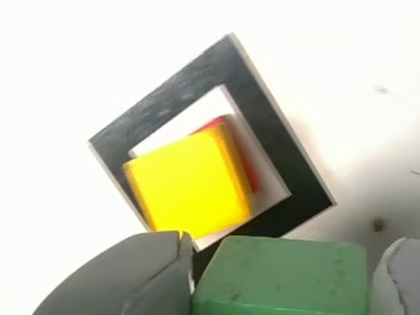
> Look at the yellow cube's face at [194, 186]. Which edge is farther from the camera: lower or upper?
lower
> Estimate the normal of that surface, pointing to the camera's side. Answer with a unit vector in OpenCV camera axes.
(-0.10, 0.10, -0.99)
